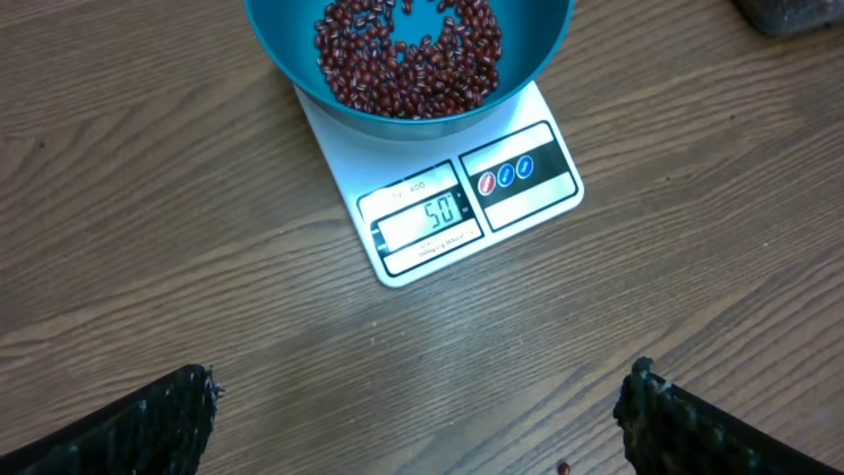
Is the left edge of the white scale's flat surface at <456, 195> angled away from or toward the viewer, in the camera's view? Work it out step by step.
Normal (right, down, forward): (0.10, -0.07, -0.99)
Result: toward
